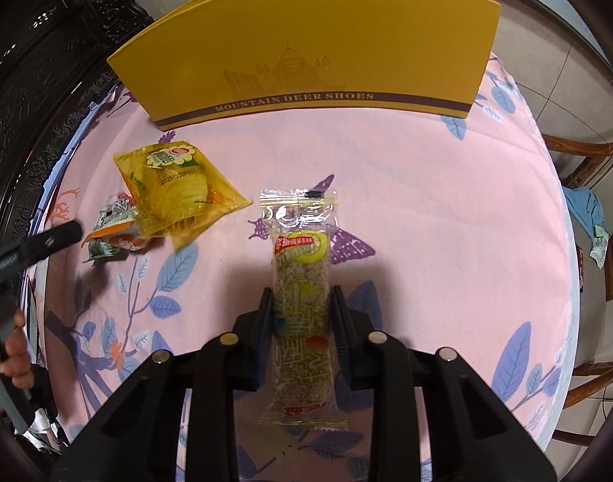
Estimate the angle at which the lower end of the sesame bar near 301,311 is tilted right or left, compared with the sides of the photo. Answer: 1 degree right.
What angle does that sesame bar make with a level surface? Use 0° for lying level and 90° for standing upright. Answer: 1 degree.
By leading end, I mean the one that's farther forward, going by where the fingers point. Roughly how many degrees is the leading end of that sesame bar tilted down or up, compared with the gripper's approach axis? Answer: 53 degrees up.
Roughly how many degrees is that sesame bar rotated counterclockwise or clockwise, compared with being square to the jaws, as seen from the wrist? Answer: 1 degree counterclockwise.
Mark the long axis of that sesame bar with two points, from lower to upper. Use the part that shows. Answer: 303,431 and 299,188
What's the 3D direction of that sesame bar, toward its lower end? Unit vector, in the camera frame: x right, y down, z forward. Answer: [0.02, 0.94, -0.35]
